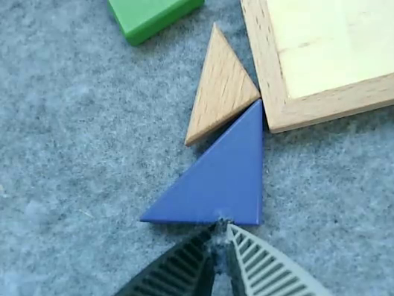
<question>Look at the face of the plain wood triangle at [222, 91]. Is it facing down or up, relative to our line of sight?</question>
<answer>up</answer>
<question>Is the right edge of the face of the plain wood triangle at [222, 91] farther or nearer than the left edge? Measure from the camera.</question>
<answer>nearer</answer>
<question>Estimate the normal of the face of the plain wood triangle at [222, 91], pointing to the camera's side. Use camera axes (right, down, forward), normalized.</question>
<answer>x=-0.27, y=-0.15, z=-0.95</answer>
